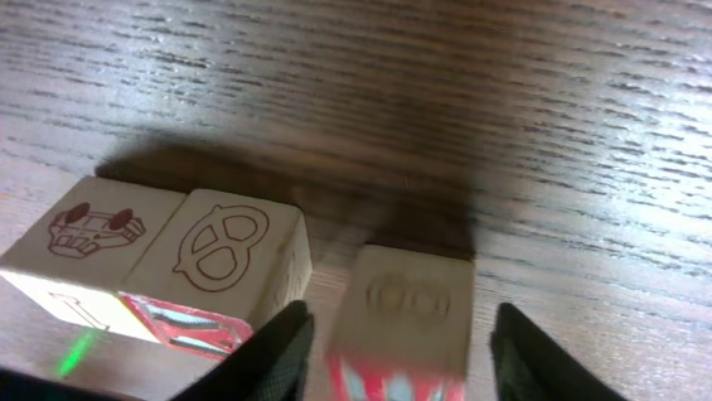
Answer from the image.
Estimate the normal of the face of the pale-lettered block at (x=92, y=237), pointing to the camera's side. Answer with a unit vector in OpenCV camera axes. x=-0.06, y=-0.64, z=-0.76
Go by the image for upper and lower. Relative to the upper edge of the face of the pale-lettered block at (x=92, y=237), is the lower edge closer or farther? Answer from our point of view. Closer.
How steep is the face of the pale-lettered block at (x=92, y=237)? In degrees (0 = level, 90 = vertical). 89°.
